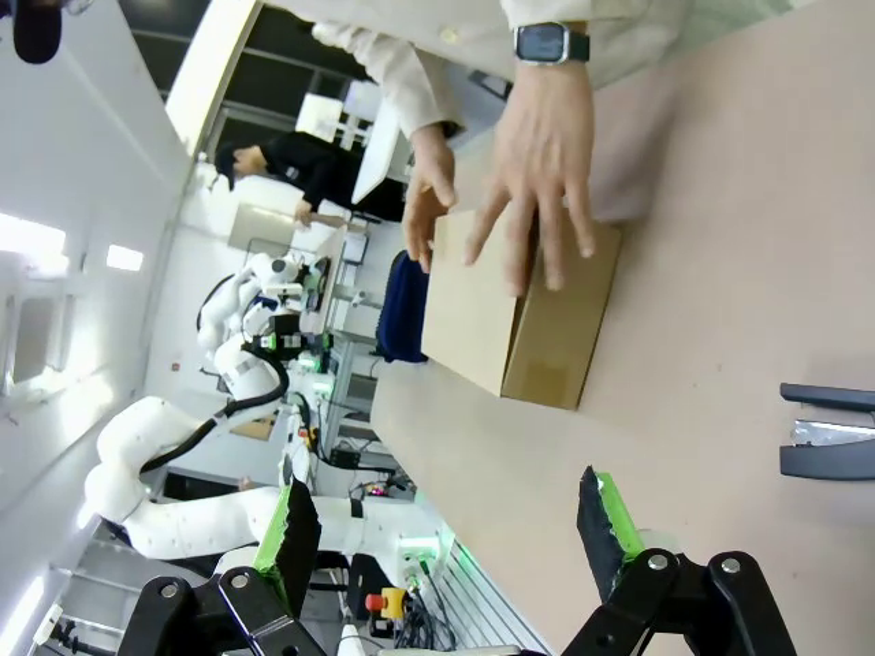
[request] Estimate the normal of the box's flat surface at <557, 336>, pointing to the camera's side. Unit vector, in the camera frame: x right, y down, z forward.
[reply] [0.29, 0.16, -0.94]
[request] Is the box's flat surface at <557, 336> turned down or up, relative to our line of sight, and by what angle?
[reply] 12 deg down.
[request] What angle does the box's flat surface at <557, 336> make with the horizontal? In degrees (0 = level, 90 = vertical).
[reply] 88 deg.
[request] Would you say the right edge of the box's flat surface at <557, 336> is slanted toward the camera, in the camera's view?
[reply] No.
